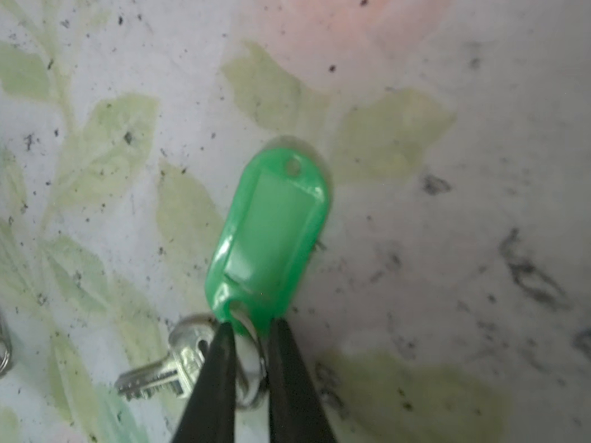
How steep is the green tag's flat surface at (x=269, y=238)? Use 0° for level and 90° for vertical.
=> 3 degrees
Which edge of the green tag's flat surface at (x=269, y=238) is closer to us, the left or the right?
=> right
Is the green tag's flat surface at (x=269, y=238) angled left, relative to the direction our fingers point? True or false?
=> true
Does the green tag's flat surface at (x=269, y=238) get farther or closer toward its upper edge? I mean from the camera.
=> closer
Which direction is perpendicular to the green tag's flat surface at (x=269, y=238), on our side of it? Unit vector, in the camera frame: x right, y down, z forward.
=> (-0.32, 0.27, -0.91)
